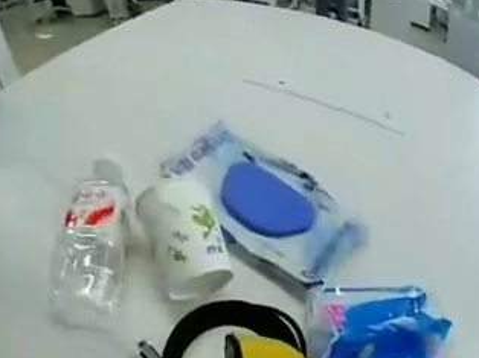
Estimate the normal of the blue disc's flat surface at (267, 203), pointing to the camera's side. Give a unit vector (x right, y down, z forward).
(0.11, -0.73, -0.67)
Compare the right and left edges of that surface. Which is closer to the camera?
The left edge
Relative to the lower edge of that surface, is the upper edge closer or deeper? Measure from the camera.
Deeper
